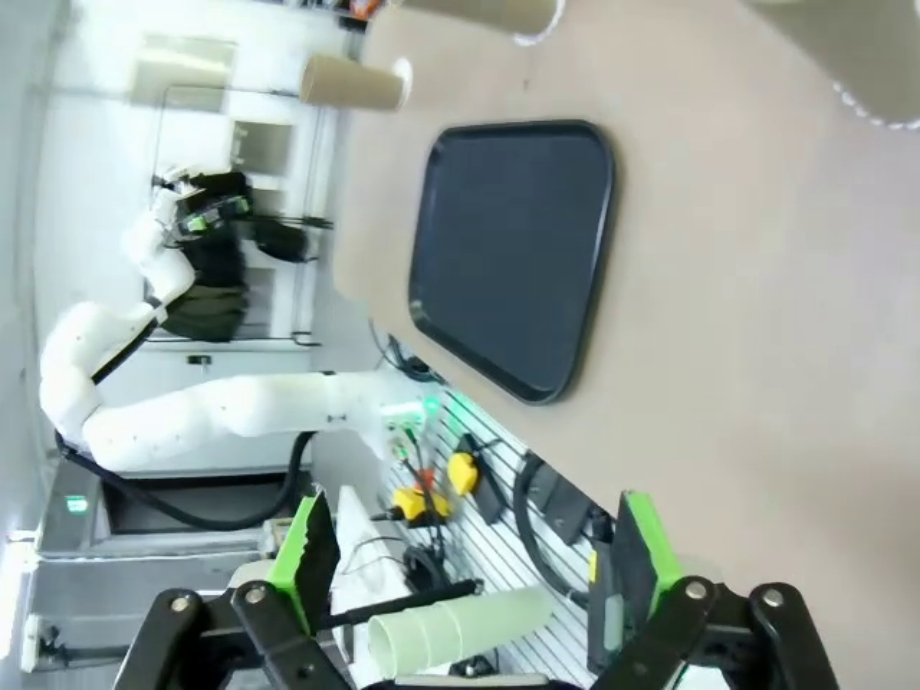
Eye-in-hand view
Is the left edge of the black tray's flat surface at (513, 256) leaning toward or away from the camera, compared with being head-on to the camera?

away

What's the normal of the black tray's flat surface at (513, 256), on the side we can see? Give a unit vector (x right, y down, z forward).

(-0.86, 0.00, -0.51)

